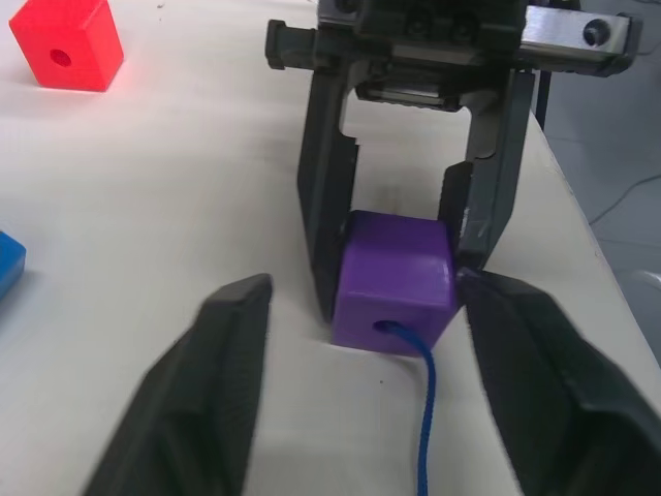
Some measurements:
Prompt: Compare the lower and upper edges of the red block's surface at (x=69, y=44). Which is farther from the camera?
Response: The lower edge

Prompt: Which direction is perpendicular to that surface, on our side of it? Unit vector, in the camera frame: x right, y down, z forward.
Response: x=-0.02, y=0.82, z=-0.57

